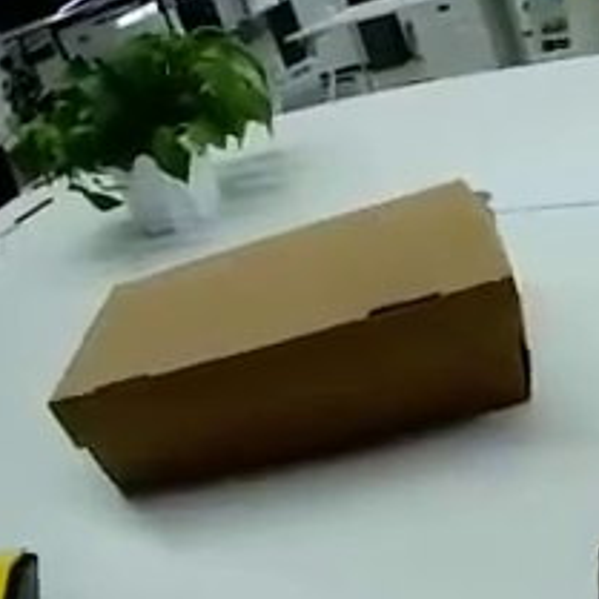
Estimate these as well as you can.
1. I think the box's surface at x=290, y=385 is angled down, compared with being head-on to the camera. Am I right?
Yes.
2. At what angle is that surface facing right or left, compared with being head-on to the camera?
4° left.
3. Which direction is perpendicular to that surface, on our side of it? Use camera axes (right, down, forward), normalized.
x=-0.04, y=0.52, z=-0.85
